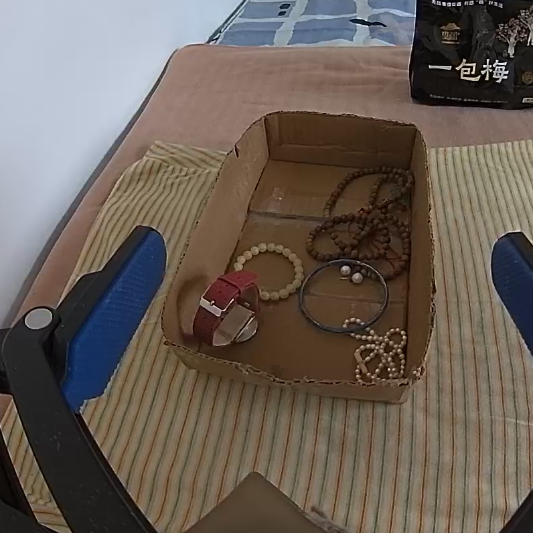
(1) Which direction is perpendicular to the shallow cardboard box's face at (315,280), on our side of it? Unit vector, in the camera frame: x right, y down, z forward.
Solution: x=-0.14, y=-0.55, z=-0.82
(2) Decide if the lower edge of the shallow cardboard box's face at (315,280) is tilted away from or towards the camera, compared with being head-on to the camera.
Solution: towards
